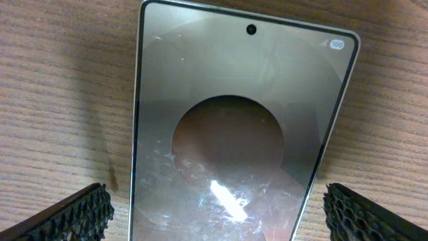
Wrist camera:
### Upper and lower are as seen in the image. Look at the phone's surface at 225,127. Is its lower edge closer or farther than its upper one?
farther

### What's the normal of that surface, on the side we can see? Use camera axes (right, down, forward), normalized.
[0.03, 0.30, -0.95]

